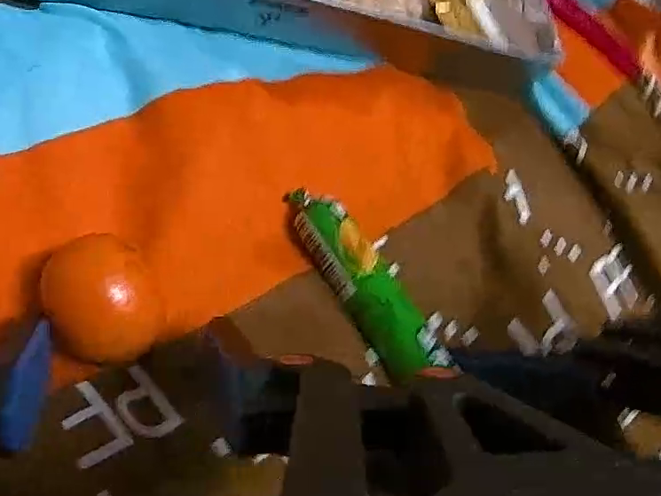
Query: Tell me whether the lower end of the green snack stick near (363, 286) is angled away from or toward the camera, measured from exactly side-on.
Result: Toward
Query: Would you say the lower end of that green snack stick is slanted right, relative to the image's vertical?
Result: Yes
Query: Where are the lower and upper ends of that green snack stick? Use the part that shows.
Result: (428, 385) and (295, 188)
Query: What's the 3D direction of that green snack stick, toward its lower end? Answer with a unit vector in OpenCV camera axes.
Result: [0.56, 0.80, -0.24]
